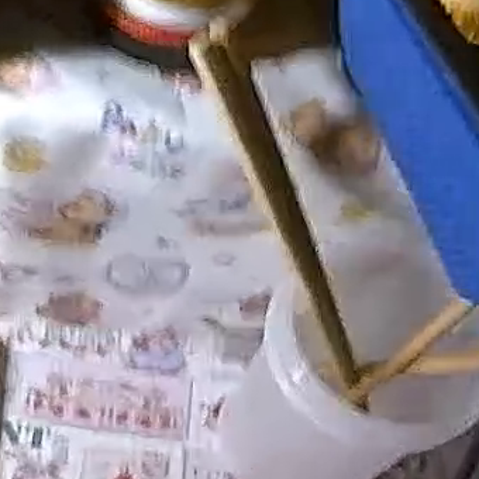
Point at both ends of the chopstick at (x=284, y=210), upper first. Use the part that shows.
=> (x=208, y=31) and (x=356, y=386)
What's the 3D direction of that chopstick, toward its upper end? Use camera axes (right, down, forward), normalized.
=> [-0.33, -0.74, -0.59]
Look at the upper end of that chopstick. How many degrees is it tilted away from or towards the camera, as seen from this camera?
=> 38 degrees towards.
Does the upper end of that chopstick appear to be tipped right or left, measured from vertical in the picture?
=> Left.
